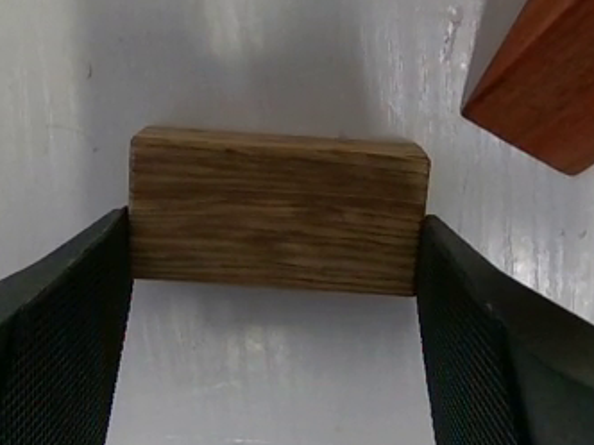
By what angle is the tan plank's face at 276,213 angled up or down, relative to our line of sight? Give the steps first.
Normal (right, down, forward): x=-0.02, y=0.28, z=-0.96
Result: down by 16°

